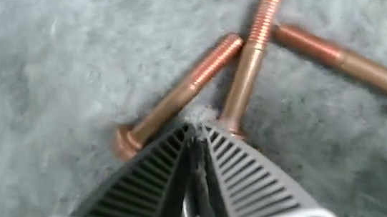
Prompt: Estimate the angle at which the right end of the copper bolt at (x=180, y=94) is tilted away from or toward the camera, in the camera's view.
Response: Toward the camera by 10 degrees.

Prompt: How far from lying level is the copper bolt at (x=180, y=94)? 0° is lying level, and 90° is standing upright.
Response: 4 degrees.

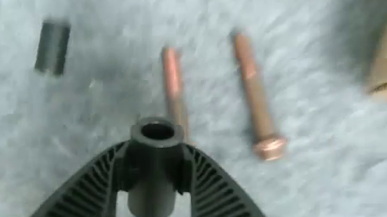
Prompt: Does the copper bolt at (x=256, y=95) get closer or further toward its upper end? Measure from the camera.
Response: Further.

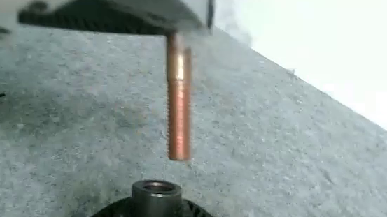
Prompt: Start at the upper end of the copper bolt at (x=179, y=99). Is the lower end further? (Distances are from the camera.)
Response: Nope.

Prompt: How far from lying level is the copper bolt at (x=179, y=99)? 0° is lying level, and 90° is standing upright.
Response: 38 degrees.

